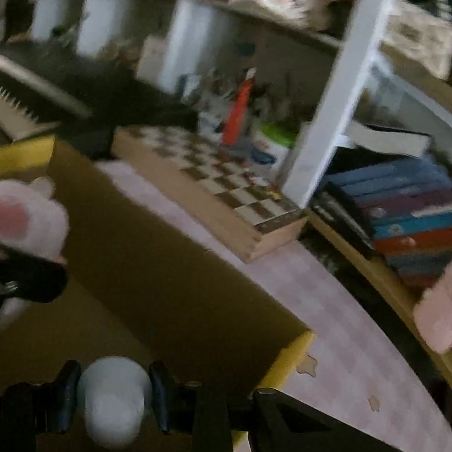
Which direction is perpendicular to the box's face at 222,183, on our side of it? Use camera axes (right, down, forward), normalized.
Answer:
(0.38, -0.77, -0.50)
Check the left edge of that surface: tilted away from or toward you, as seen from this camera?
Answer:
Toward me.
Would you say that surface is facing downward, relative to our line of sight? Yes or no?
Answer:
No.
